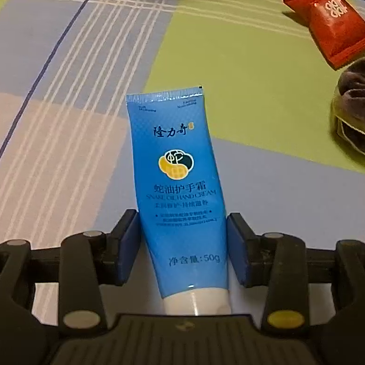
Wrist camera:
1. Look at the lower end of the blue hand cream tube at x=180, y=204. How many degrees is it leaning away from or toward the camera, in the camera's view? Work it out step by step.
Ends: lower x=198, y=318; upper x=163, y=90
Axis, upper to lower (right, down, forward): [0.15, 0.98, -0.16]
Result: Toward by 6°
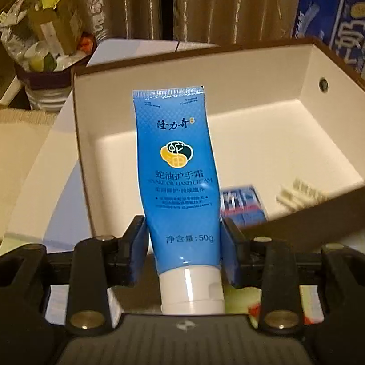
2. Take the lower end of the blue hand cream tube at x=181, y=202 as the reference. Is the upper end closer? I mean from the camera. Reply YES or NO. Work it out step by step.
Ends: upper x=170, y=87; lower x=193, y=317
Axis, lower to upper (right, down, forward): [-0.09, -0.92, 0.39]
Result: NO
